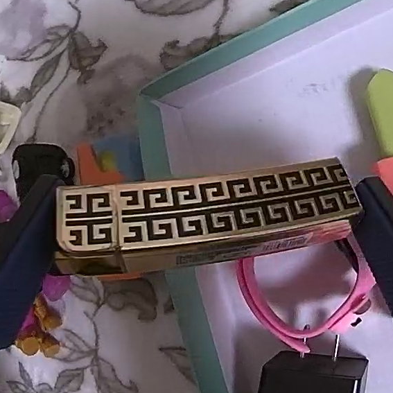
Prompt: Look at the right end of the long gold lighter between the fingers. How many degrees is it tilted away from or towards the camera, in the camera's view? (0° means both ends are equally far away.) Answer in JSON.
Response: {"direction": "away", "degrees": 8}

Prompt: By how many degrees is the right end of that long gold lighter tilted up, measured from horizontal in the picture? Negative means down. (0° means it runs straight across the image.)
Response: 8

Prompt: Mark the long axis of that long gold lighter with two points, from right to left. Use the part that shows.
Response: (358, 192) and (49, 235)

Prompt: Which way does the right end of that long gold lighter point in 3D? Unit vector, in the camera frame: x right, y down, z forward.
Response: [0.99, -0.13, 0.11]

